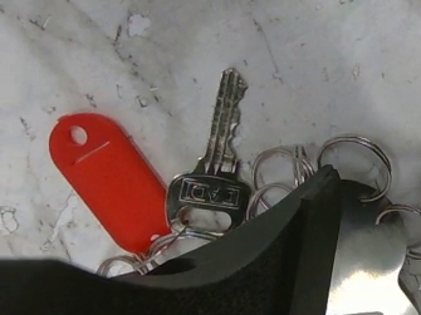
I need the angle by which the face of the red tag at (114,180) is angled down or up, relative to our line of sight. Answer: Down by 17°
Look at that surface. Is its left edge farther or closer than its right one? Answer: Farther
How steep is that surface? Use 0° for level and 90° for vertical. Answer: 1°
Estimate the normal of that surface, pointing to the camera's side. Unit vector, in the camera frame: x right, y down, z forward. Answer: [-0.28, 0.23, -0.93]
